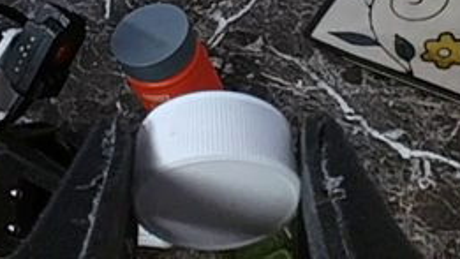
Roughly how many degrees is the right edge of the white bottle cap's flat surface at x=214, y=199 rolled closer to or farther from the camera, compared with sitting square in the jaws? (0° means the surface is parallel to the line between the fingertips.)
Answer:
farther from the camera by 5 degrees
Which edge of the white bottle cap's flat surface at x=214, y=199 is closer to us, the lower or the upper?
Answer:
the upper edge
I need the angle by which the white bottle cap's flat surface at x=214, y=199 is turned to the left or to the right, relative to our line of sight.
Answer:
to the right by 7 degrees
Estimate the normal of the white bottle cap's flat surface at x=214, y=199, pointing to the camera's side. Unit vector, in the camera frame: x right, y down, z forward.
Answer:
[0.10, 0.68, -0.73]
